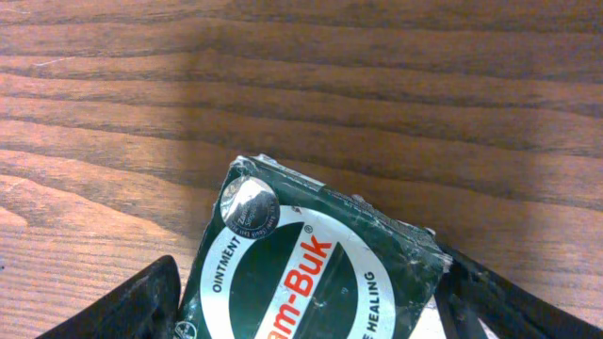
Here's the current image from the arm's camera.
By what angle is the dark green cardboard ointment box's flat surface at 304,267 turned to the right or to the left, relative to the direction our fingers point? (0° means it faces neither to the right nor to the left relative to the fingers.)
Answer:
10 deg left
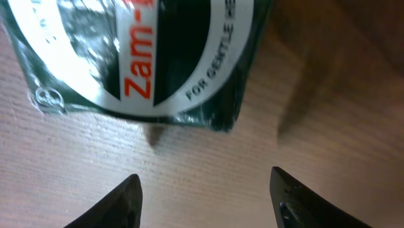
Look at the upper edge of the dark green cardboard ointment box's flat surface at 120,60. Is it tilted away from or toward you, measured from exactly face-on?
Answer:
Toward
